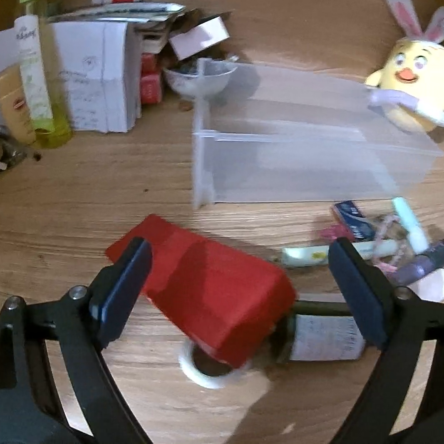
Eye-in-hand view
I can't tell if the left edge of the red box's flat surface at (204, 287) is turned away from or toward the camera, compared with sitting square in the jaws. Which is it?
away

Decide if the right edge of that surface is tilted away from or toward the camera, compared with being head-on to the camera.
toward

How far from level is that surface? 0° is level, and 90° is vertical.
23°

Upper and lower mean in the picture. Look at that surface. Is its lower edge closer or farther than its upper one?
closer

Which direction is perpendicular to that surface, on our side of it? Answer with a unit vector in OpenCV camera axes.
x=-0.23, y=-0.76, z=-0.61

